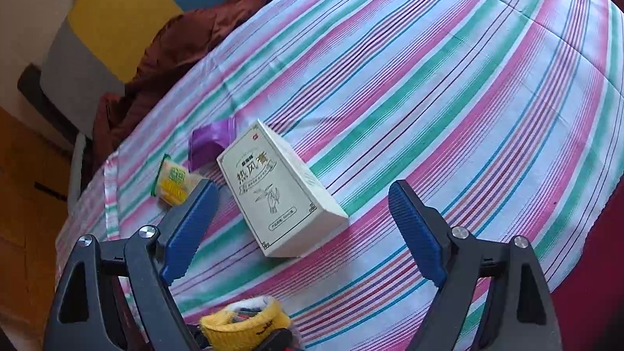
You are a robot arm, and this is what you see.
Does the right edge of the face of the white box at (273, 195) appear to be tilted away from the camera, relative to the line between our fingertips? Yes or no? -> no
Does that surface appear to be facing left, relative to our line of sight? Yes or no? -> yes
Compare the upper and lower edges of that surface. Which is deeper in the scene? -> the upper edge
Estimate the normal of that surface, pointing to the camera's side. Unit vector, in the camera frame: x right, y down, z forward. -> (-0.39, -0.28, -0.88)
